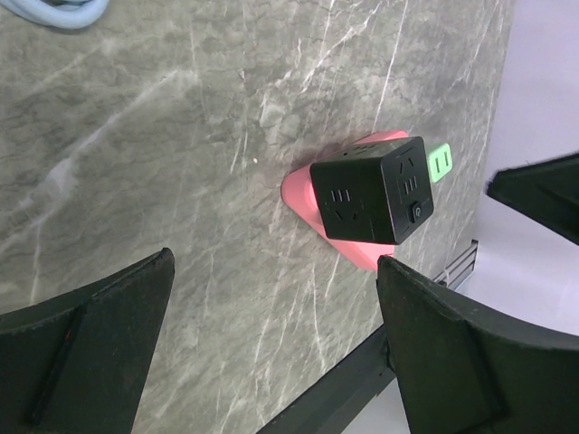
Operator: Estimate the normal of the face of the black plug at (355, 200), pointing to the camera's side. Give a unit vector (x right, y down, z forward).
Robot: [-0.65, 0.39, -0.65]
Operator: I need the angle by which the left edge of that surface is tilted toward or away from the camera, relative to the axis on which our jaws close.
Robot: 40° away from the camera.
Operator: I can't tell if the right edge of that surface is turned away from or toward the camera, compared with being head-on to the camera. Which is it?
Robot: Toward the camera.
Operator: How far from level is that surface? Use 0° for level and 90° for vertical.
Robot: 88°.
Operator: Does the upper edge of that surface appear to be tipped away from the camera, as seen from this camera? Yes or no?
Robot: No.
